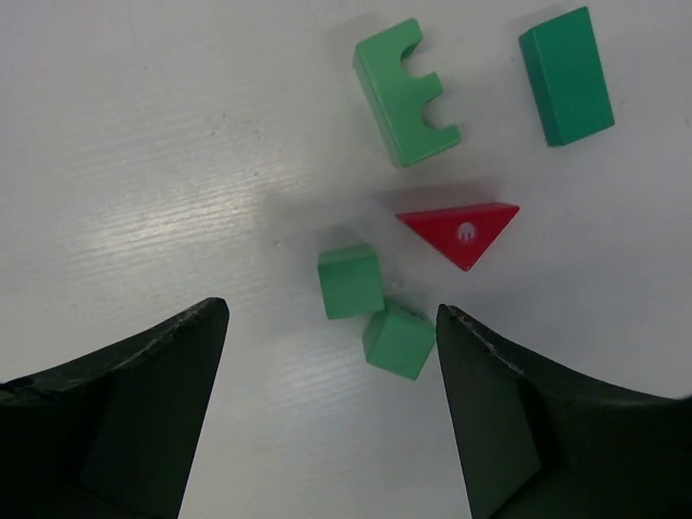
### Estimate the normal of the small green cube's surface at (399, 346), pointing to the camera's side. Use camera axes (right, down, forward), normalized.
x=0.06, y=0.18, z=-0.98

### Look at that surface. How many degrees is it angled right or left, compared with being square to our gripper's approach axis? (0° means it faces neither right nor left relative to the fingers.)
right by 5 deg

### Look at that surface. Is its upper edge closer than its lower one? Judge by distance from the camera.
yes

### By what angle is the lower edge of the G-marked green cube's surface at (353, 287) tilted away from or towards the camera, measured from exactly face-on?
away from the camera by 13 deg

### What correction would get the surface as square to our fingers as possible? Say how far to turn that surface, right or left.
turn it left by 3 deg

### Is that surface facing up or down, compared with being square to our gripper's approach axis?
up

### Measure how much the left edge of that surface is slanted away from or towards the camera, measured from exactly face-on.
towards the camera by 3 deg

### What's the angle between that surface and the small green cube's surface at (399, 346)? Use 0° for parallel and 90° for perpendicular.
2 deg

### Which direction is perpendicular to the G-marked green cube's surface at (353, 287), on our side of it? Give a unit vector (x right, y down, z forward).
x=0.04, y=0.15, z=-0.99

